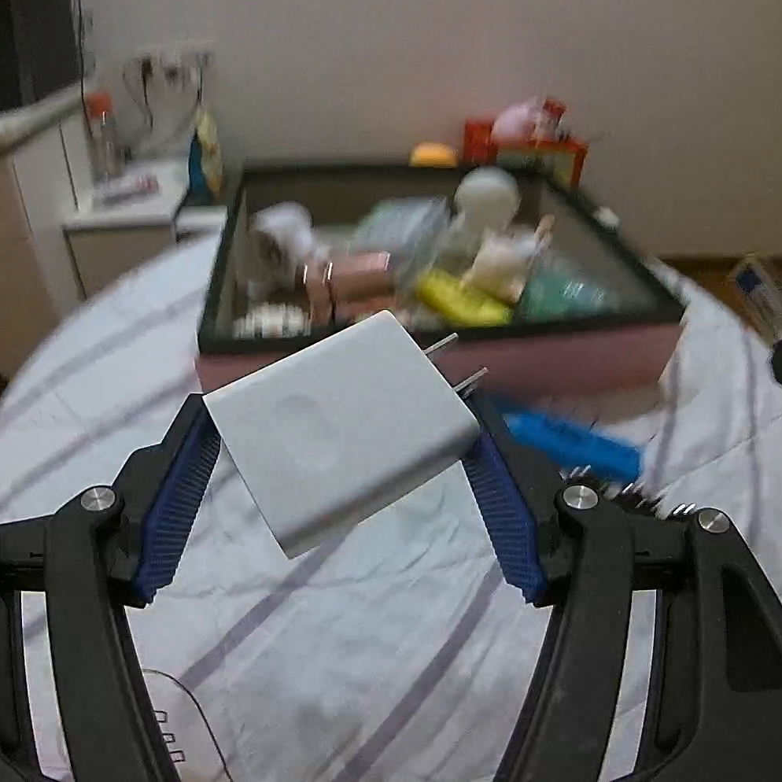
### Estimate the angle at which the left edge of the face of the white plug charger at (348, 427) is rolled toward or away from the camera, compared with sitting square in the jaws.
0°

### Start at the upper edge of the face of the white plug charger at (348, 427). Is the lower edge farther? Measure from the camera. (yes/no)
no

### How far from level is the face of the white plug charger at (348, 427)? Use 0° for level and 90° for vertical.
17°

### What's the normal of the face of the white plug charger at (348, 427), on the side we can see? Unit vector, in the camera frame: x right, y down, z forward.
x=0.11, y=-0.45, z=-0.89

